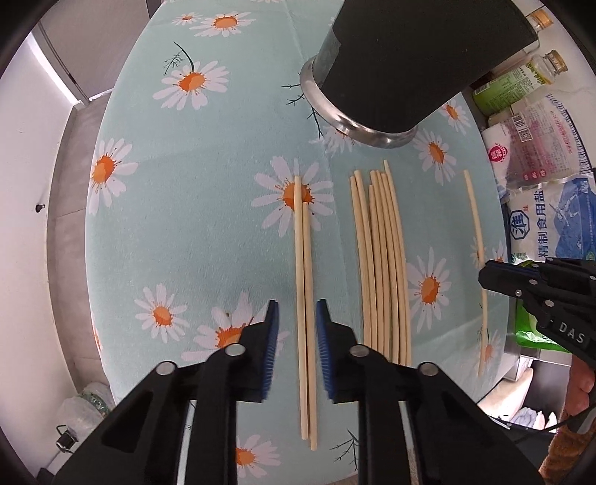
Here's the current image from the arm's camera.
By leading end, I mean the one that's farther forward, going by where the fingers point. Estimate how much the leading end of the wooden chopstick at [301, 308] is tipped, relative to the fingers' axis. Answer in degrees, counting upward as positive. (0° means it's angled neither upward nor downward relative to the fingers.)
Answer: 71
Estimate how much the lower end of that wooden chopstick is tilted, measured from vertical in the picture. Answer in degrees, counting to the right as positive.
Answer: 2
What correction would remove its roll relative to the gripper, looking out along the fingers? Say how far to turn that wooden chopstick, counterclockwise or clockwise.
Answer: turn it 2° CW
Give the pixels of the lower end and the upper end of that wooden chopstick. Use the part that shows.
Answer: [304, 439] and [297, 175]
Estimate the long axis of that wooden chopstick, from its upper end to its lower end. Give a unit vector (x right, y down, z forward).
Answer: [0.03, 0.99, -0.10]
